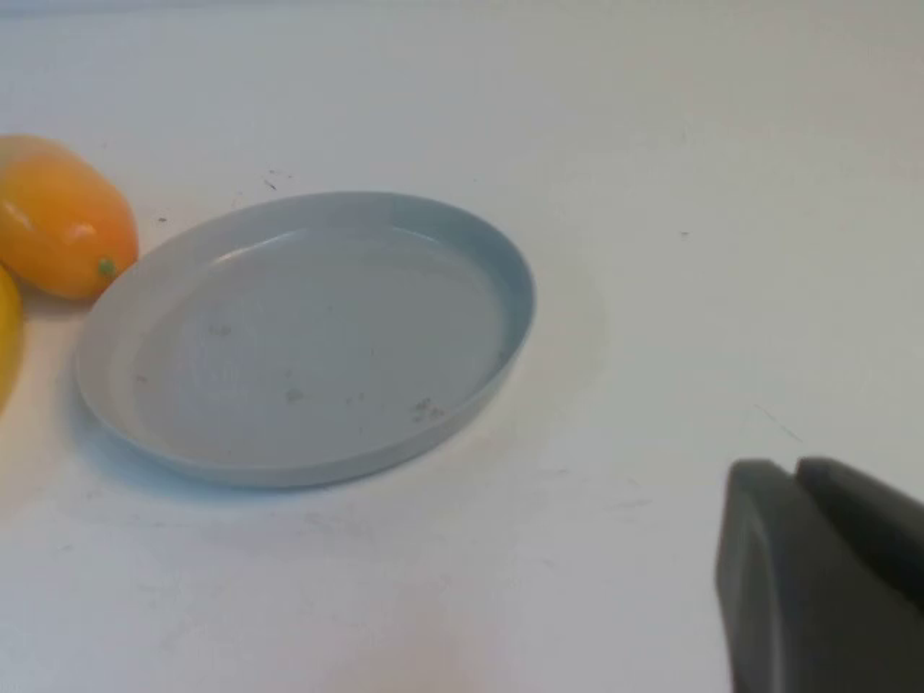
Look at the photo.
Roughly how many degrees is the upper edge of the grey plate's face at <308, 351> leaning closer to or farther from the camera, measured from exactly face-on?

50 degrees farther

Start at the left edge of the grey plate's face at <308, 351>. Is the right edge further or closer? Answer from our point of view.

closer

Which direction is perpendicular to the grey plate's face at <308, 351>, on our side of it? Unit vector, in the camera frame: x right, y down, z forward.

[-0.09, -0.75, -0.65]

